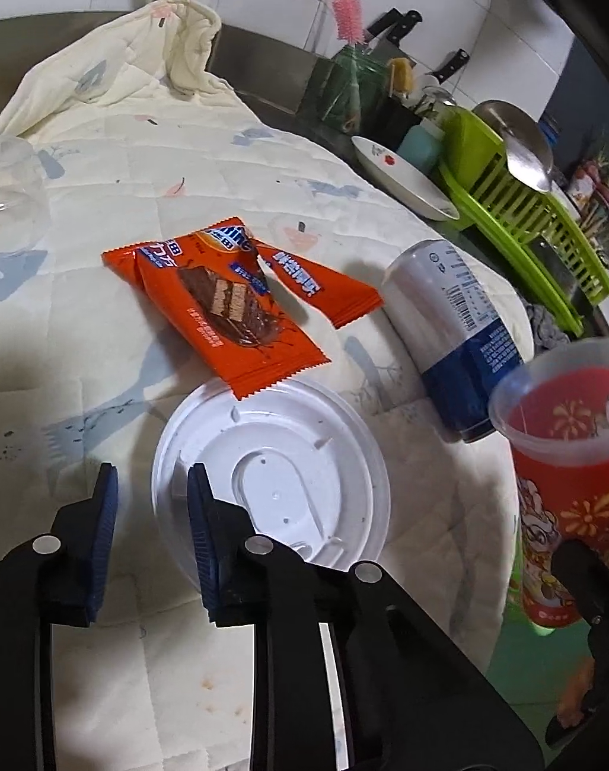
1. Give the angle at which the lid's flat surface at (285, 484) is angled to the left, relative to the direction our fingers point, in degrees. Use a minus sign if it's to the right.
-10
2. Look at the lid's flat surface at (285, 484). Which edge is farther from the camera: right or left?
Right
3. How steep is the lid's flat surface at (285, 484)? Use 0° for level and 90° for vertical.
2°
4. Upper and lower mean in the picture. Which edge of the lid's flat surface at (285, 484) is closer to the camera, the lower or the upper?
Lower
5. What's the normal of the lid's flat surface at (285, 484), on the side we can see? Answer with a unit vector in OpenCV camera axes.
(0.47, -0.49, -0.74)
